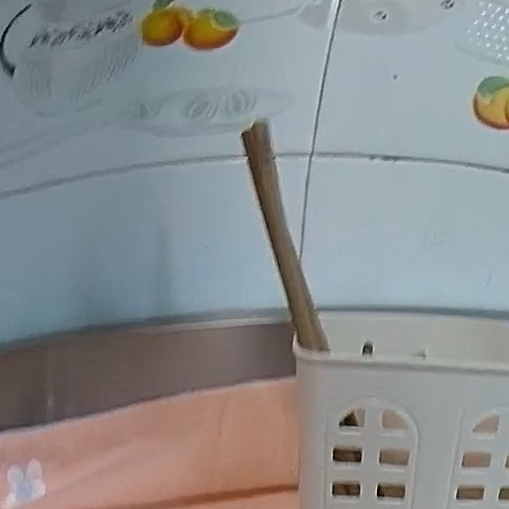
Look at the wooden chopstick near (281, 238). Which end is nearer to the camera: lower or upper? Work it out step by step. Ends: upper (252, 122); lower (315, 354)
Axis, lower to upper (right, down, forward): [-0.32, -0.91, -0.26]
Result: Upper.
